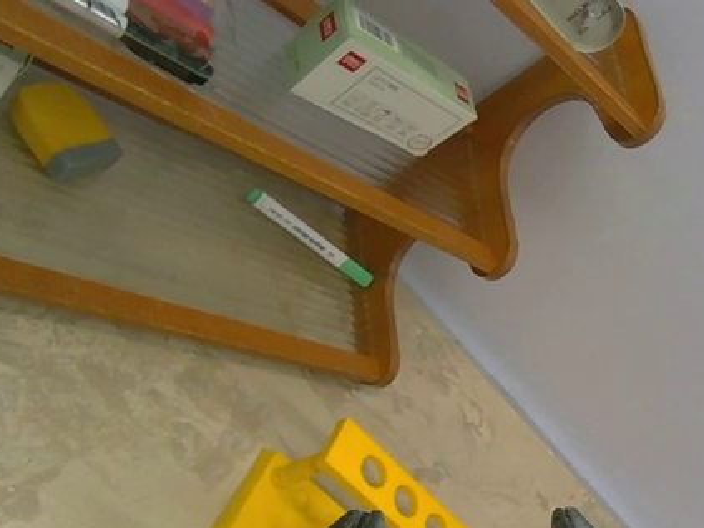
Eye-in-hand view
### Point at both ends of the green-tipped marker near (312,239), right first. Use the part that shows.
(370,283) and (251,192)

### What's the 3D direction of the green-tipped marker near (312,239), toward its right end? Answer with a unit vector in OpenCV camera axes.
(0.73, 0.55, 0.41)

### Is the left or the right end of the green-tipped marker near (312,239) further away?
Right.

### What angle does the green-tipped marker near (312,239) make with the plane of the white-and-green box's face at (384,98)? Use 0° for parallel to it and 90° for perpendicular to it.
22°.

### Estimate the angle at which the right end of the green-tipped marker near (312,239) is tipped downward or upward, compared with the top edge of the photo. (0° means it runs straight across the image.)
37° down.

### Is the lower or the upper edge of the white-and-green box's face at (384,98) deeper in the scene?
Lower.

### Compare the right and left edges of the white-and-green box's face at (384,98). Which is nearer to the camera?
Left.

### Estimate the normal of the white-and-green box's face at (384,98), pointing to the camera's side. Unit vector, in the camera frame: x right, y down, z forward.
(0.13, 0.87, -0.47)

